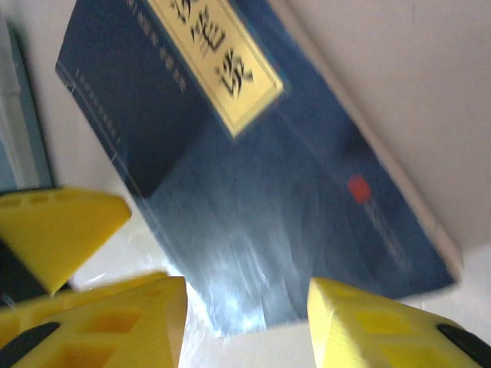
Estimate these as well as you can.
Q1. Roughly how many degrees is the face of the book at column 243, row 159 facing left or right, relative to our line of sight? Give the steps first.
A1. Normal (right, down, forward): (-0.60, 0.29, -0.75)
Result: 38 deg left

